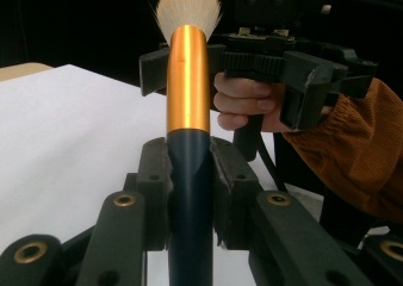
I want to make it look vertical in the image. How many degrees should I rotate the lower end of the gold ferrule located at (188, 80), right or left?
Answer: 0 degrees.
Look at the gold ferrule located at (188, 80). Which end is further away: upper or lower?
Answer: The upper end.
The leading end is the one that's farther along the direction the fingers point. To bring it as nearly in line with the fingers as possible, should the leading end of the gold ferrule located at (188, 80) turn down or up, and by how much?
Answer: Turn it down by 55 degrees.
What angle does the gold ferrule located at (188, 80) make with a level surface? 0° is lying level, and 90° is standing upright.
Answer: 41 degrees.
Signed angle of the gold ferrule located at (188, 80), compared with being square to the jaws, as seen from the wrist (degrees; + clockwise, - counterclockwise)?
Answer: 2
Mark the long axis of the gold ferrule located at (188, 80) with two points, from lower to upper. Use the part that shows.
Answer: (188, 131) and (188, 25)
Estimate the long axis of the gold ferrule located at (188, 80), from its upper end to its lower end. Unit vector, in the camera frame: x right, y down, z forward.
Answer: [0.02, 0.95, -0.31]
